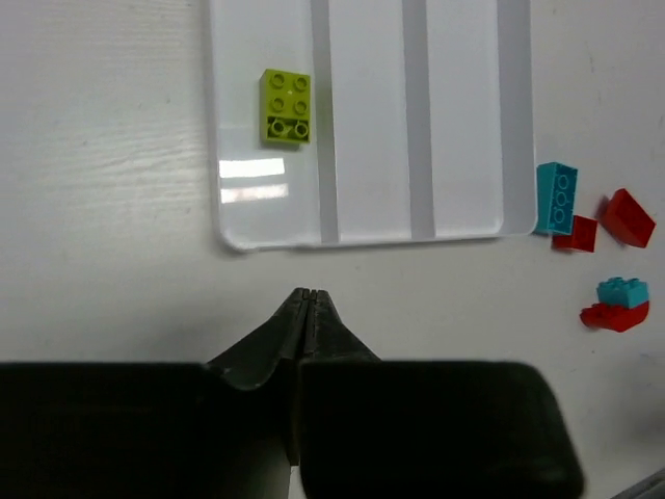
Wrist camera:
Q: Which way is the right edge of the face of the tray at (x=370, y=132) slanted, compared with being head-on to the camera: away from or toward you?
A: Away from me.
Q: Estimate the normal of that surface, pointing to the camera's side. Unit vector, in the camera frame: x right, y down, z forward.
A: x=0.40, y=0.02, z=-0.92
